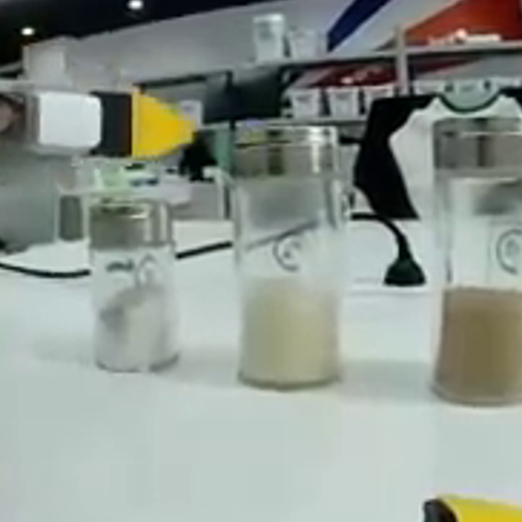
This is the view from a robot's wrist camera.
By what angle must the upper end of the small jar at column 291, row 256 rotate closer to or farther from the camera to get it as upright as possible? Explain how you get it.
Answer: Ends: upper column 281, row 123; lower column 295, row 388
Axis, lower to upper (right, down, forward): x=-0.06, y=-0.99, z=-0.14
Up: x=-0.03, y=-0.99, z=-0.15
Result: 0°.
